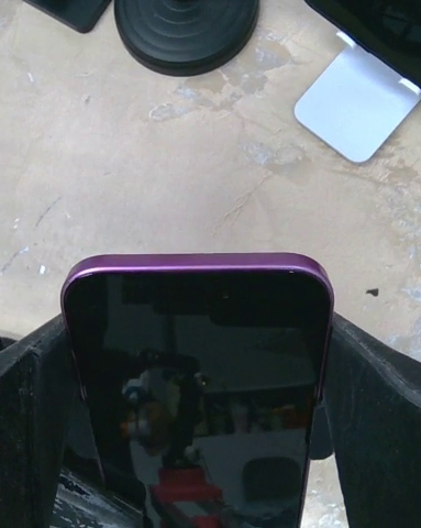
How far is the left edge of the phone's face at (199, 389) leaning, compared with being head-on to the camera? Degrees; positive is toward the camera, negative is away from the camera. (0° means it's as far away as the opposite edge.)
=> -4
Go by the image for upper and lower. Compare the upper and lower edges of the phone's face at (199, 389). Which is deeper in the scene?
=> Lower.
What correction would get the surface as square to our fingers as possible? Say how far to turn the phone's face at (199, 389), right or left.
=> Turn it right by 2°.
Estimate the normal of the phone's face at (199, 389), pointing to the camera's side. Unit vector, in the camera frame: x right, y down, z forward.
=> x=-0.03, y=0.47, z=-0.88
